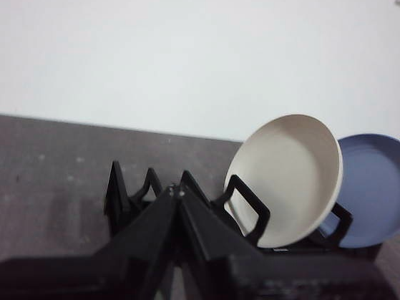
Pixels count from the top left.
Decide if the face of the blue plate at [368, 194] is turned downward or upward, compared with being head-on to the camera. Upward.
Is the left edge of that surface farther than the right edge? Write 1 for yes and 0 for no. 1
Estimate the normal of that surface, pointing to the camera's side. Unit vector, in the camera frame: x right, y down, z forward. x=-0.57, y=-0.55, z=-0.61
